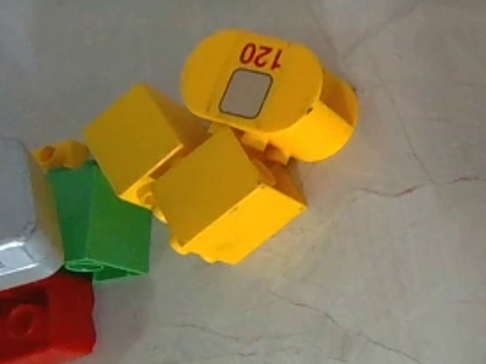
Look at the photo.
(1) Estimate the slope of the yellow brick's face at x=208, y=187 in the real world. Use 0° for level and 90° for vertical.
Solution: 1°
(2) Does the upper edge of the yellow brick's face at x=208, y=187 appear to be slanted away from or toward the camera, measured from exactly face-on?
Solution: Away from the camera
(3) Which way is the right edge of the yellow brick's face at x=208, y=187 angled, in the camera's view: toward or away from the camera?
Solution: Toward the camera
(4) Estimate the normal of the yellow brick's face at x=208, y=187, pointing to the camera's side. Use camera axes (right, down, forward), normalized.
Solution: (-0.57, -0.29, -0.77)
